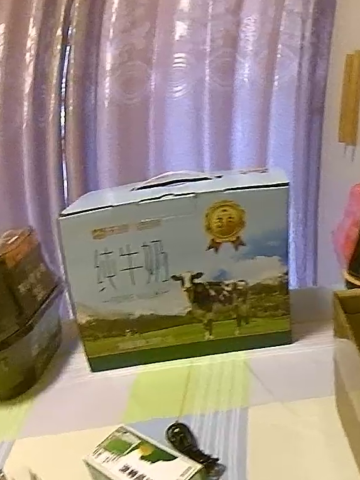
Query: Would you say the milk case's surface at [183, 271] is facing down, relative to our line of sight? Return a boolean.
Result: true
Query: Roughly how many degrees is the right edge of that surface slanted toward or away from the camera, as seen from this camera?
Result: toward the camera by 7 degrees
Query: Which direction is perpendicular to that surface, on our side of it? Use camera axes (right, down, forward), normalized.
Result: [-0.13, 0.29, -0.95]
